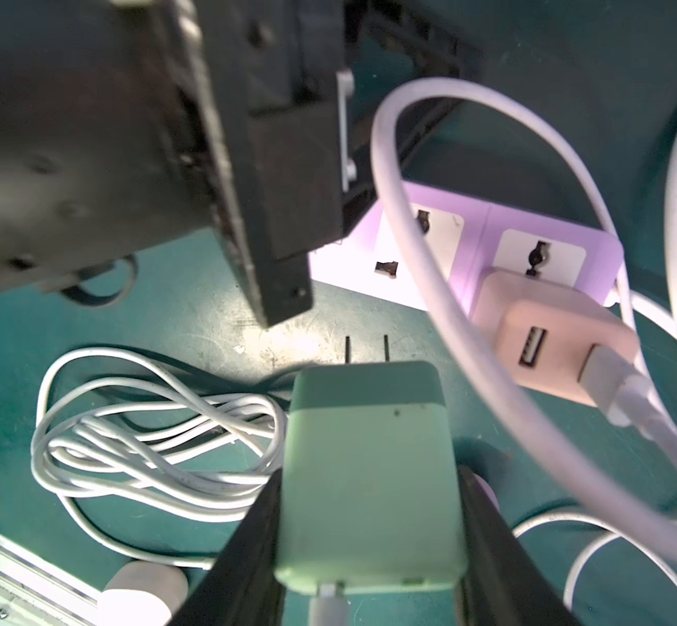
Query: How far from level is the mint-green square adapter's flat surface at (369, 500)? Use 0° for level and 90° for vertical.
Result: 45°
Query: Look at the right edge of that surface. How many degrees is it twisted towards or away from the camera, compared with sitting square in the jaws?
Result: towards by 2°
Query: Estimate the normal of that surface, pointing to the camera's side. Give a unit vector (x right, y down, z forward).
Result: (-0.10, -0.44, -0.89)
